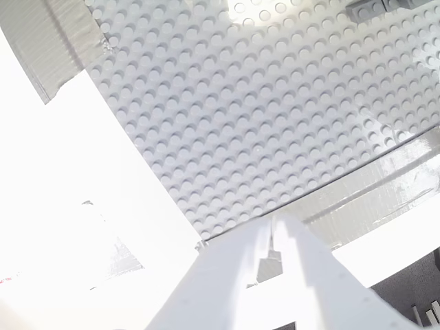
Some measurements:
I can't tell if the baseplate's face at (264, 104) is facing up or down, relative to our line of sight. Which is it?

down

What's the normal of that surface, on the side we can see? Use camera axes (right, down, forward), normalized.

(0.02, 0.46, -0.89)

